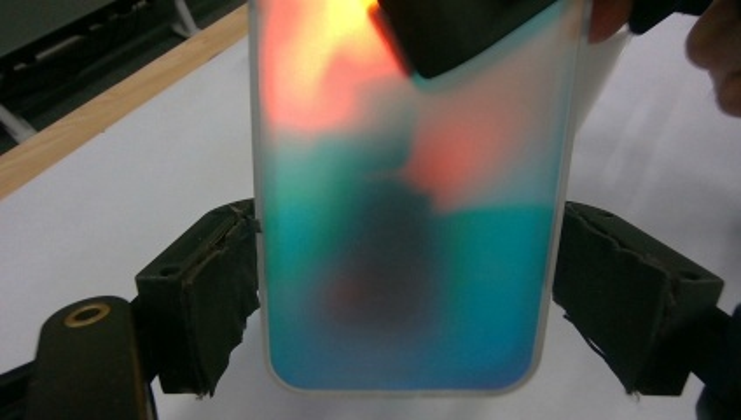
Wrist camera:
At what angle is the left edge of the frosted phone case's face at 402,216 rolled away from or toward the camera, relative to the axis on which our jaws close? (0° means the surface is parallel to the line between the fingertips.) away by 2°
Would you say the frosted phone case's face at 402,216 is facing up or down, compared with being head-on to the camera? down
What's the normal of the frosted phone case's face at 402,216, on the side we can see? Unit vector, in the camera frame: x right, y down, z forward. [-0.03, 0.26, -0.97]
